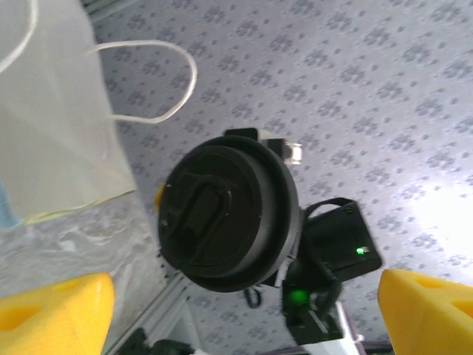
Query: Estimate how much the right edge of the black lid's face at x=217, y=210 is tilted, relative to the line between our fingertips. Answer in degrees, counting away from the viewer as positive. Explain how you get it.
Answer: Normal (right, down, forward): x=-0.55, y=-0.17, z=-0.82
Line between the fingertips: x=1.00, y=0.00, z=-0.03
Result: -32
